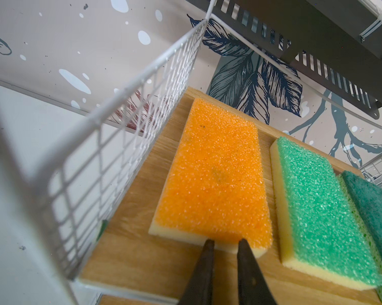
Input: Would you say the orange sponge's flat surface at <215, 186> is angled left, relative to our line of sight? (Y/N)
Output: N
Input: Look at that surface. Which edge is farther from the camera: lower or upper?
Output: the upper edge
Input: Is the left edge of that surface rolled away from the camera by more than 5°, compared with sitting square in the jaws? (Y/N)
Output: N
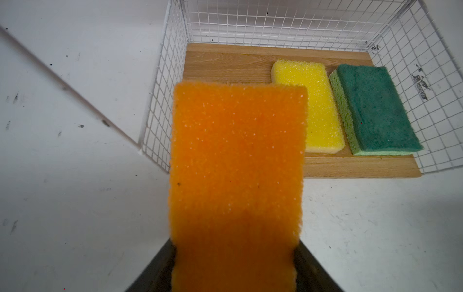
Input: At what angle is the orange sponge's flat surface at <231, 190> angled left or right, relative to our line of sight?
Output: 1° right
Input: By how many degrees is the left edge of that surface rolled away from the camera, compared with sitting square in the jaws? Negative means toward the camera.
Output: -1
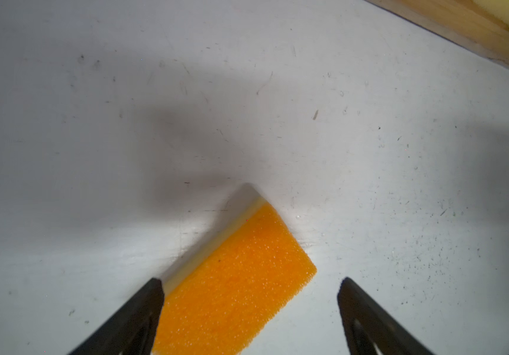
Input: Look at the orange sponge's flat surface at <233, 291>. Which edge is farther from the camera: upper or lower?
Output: the lower edge
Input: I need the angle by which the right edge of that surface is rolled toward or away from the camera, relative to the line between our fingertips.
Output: 15° away from the camera
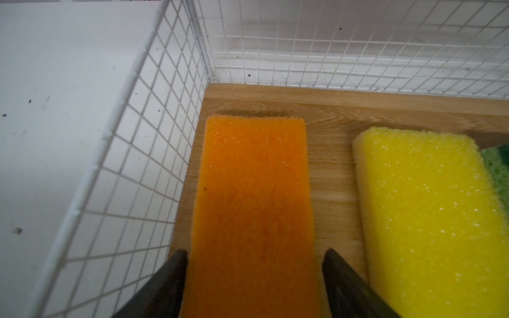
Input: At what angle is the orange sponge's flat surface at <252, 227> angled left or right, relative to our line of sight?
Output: 1° left
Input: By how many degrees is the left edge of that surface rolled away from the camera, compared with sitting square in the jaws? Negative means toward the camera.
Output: 1
